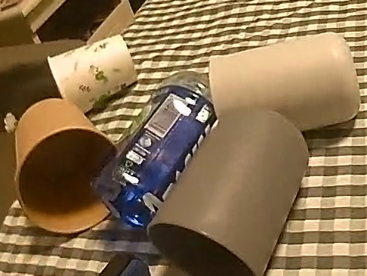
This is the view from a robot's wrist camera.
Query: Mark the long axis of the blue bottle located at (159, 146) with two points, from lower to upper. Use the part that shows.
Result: (117, 218) and (204, 77)
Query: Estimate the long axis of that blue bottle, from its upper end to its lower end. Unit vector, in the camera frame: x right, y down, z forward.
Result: [-0.47, 0.75, -0.47]
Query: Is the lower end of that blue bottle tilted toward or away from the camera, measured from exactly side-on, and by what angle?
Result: Toward by 26°.
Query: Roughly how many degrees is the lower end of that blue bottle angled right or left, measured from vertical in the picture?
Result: Left by 32°.
